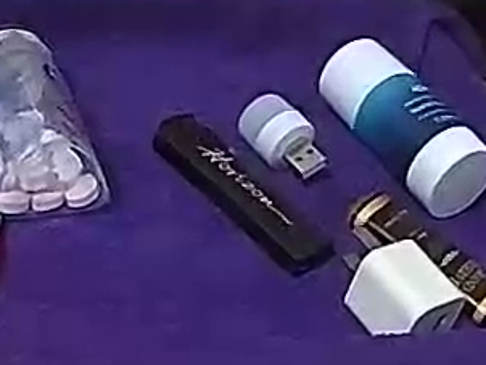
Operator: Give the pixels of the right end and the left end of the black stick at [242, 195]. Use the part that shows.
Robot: [319, 272] and [163, 120]
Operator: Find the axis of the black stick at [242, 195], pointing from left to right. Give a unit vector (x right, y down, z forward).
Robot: (0.65, 0.62, -0.45)
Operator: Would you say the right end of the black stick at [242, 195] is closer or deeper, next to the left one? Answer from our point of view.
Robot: closer
